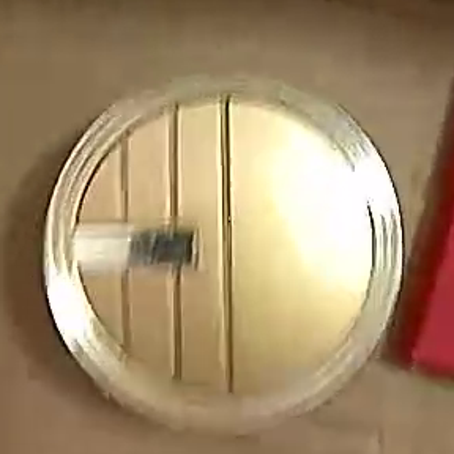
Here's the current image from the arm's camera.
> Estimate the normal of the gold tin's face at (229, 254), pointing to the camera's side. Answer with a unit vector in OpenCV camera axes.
x=0.03, y=0.00, z=-1.00
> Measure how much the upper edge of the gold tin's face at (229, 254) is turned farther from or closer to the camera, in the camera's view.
closer by 2 deg
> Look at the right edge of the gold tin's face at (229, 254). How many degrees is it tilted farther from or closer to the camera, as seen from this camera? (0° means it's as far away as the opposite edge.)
farther by 2 deg
